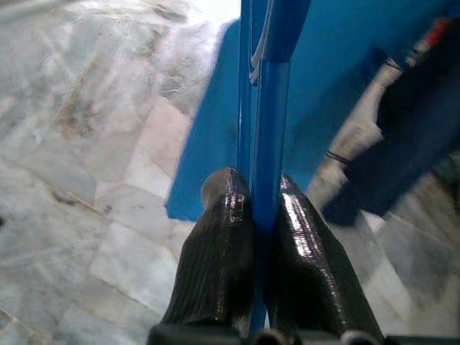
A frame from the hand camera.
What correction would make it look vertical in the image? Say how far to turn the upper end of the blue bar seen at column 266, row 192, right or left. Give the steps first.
Ends: upper column 274, row 60; lower column 256, row 333
Result: Turn it 4 degrees left.
